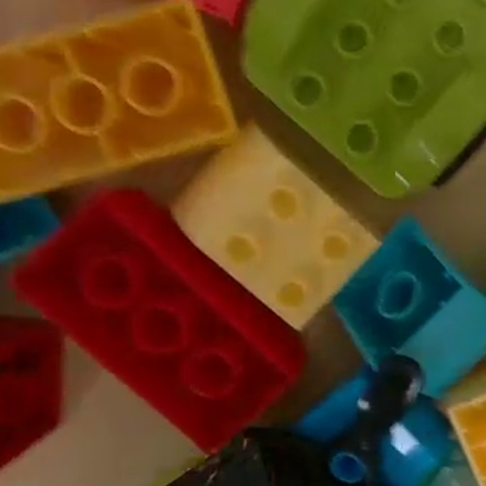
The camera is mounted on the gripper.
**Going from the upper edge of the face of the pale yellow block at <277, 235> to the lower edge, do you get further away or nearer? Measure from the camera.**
Further away

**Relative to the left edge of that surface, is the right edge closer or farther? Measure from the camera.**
Closer

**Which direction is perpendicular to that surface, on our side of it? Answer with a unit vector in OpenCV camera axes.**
(-0.26, 0.15, -0.95)

